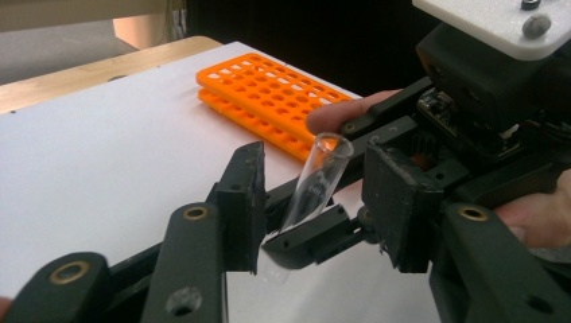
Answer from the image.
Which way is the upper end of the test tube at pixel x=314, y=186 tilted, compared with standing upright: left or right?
right
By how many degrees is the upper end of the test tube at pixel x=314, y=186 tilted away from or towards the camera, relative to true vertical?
away by 4 degrees
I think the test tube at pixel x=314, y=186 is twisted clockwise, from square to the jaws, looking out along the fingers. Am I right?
yes
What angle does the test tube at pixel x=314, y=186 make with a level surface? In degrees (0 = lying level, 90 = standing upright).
80 degrees
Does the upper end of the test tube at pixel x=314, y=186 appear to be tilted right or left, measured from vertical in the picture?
right
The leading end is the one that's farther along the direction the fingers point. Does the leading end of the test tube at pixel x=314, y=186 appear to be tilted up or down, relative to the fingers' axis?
down
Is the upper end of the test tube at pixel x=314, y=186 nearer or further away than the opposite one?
nearer
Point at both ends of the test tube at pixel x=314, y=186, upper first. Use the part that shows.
x=344, y=138 and x=285, y=234
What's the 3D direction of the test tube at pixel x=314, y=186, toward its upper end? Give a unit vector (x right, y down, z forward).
x=0.34, y=-0.71, z=-0.61
